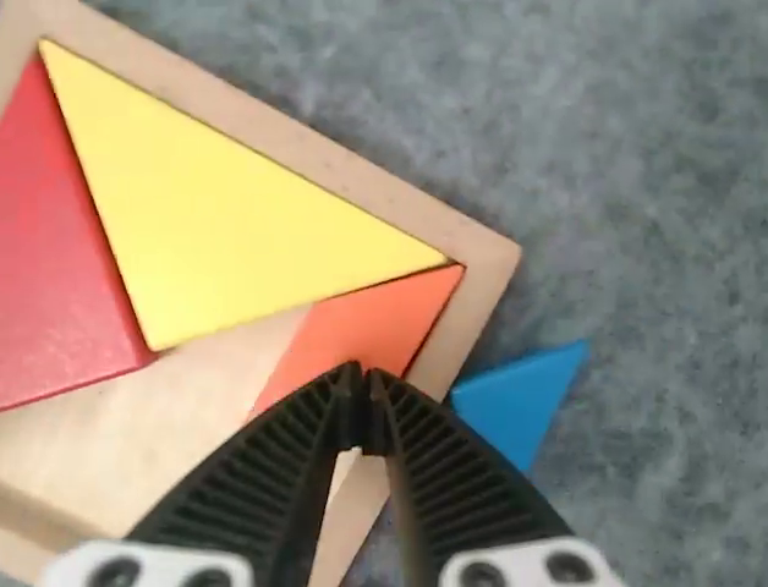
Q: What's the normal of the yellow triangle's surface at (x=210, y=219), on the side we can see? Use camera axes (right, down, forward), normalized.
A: x=0.03, y=0.14, z=-0.99
